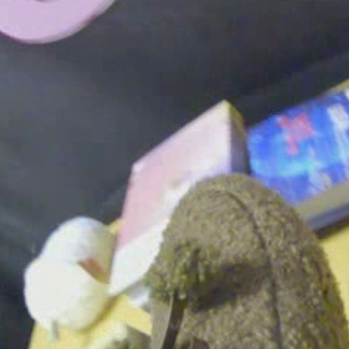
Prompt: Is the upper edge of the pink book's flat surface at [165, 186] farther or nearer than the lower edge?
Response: farther

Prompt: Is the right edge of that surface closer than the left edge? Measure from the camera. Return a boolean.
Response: true

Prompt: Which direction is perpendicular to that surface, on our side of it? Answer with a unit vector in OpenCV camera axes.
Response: x=-0.66, y=-0.64, z=-0.40

